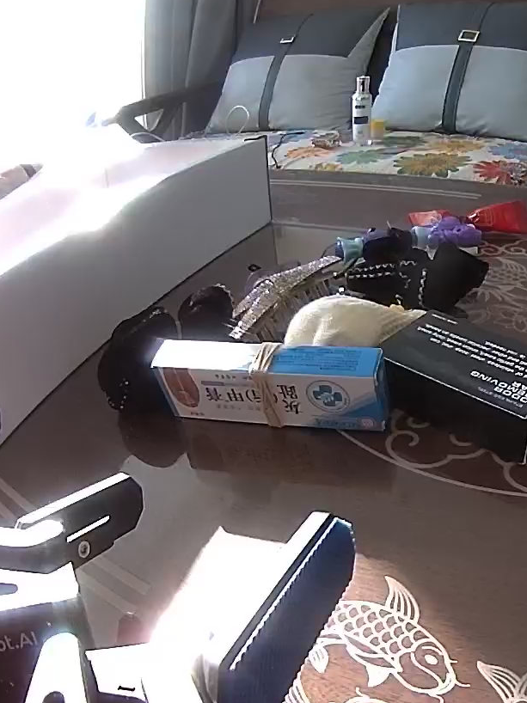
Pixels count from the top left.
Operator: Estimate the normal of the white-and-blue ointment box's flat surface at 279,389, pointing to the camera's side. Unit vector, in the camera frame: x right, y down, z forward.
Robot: (-0.36, 0.63, -0.69)
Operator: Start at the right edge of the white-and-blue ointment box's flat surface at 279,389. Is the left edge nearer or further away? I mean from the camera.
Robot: Further away.
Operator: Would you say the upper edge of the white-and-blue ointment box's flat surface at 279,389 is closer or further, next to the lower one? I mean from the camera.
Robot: Closer.
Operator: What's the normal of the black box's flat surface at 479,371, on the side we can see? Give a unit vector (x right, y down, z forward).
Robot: (-0.20, -0.83, -0.52)
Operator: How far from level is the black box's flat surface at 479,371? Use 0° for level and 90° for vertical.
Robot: 1 deg.
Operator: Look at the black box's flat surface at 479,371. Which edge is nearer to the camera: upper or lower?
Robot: The lower edge.
